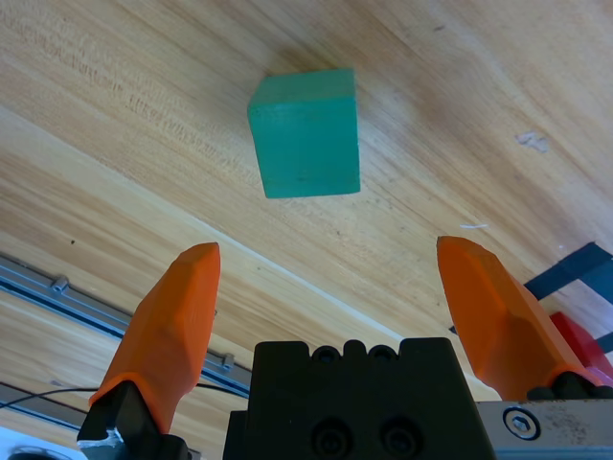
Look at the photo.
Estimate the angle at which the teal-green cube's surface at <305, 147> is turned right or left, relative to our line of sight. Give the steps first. Normal (right, down, forward): (-0.08, 0.60, -0.79)
Result: 5 degrees left
